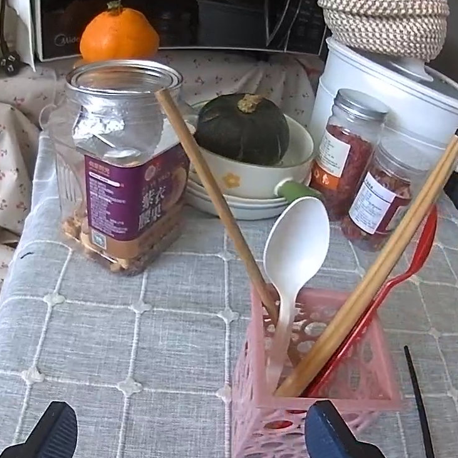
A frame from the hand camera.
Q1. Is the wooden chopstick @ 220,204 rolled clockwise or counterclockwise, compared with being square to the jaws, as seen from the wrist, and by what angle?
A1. 29 degrees counterclockwise

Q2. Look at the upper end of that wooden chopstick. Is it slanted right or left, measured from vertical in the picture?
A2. left

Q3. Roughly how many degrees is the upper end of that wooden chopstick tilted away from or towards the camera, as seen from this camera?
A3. 22 degrees towards

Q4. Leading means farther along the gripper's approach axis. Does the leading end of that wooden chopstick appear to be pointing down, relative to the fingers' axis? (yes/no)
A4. yes

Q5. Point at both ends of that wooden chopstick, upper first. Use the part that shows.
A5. 159,90 and 276,321

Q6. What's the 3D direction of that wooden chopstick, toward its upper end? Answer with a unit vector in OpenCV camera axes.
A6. x=-0.41, y=-0.82, z=-0.39

